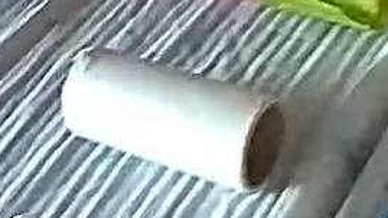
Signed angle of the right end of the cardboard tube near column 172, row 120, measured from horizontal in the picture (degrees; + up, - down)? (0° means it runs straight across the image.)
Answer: -18
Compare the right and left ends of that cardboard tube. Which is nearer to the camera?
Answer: The right end.
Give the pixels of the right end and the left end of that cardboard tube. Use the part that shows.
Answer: column 283, row 156 and column 61, row 84
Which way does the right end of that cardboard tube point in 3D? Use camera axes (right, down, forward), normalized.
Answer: x=0.87, y=0.27, z=-0.42
